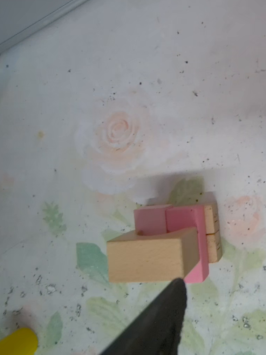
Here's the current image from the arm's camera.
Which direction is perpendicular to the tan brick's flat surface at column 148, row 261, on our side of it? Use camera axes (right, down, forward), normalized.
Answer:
[-0.59, 0.07, -0.81]
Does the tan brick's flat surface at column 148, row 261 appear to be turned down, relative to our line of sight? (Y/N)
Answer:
Y
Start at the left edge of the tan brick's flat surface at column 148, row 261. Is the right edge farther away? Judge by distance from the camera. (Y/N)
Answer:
N
